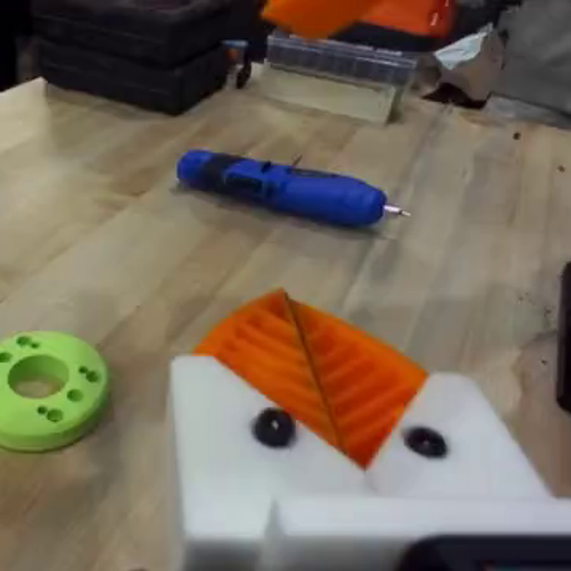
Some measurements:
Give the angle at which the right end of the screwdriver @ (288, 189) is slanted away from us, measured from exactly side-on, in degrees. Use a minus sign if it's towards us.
-10
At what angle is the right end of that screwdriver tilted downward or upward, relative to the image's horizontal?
down by 12 degrees
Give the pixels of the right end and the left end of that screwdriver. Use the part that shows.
(409, 216) and (177, 164)
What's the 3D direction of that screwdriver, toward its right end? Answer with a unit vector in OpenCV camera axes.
x=0.95, y=0.28, z=-0.13
